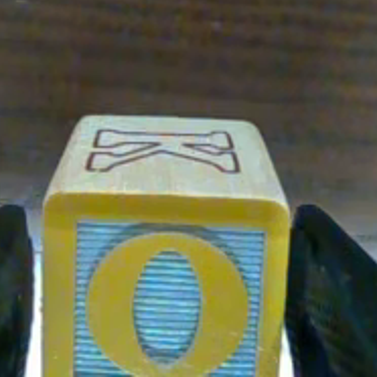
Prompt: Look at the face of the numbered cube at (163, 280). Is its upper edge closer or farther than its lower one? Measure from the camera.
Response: closer

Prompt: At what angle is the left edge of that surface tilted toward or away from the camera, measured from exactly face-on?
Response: 1° toward the camera

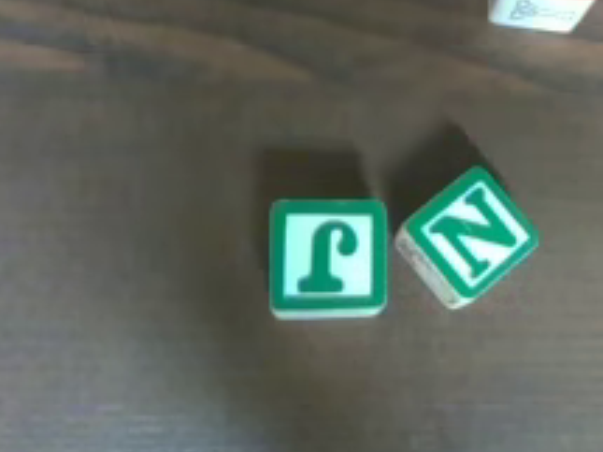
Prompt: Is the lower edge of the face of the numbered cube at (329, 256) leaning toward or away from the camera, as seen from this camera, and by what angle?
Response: 7° toward the camera

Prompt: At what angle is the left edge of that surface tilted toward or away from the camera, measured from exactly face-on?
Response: 0°

